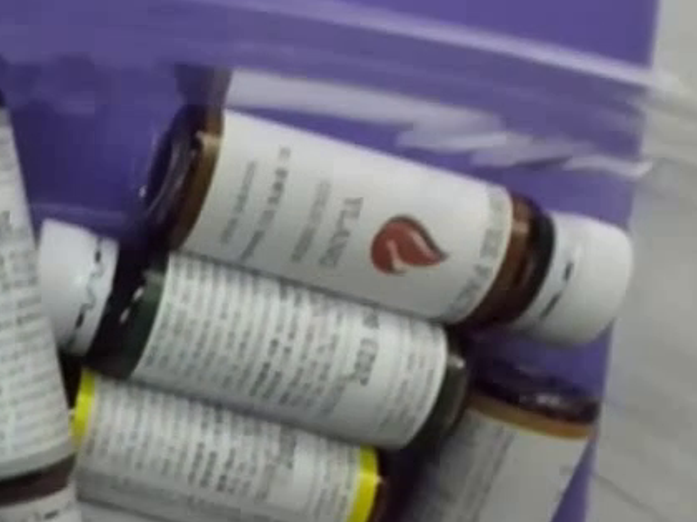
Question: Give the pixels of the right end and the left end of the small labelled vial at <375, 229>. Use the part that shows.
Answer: <621, 302> and <153, 164>

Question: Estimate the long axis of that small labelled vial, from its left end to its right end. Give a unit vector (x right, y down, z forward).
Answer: (0.89, 0.30, 0.33)

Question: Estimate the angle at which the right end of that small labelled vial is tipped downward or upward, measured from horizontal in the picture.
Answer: down by 16°

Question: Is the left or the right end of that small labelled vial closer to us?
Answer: left

